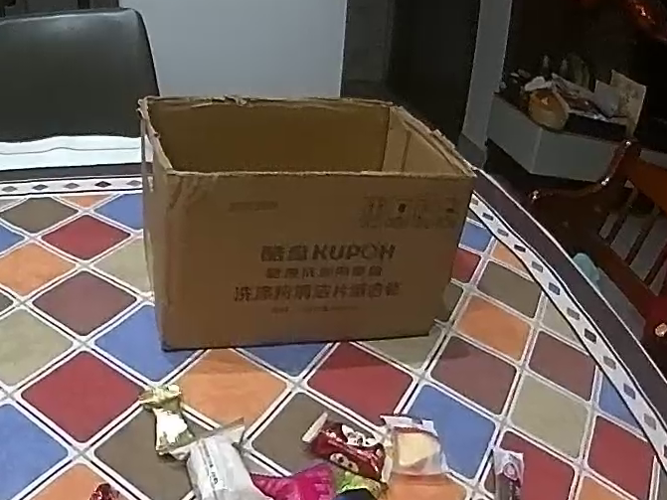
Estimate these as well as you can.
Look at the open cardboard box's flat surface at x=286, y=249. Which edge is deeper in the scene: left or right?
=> Right
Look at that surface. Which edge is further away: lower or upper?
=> Lower
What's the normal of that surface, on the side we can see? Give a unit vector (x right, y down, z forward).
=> (0.31, 0.56, -0.76)
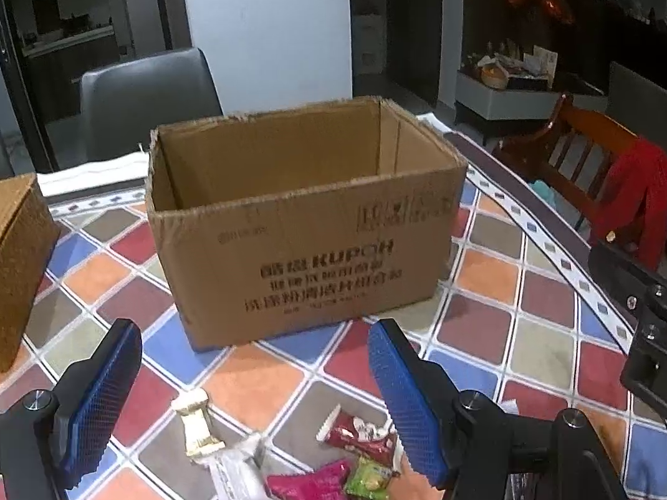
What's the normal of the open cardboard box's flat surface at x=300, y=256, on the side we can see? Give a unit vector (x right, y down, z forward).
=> (0.32, 0.65, -0.69)
